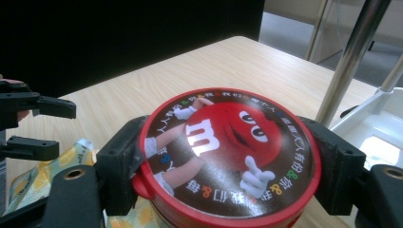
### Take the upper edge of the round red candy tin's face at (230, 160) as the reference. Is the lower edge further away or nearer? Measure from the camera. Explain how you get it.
Normal (right, down, forward): x=0.04, y=-0.73, z=-0.68
Result: Nearer.

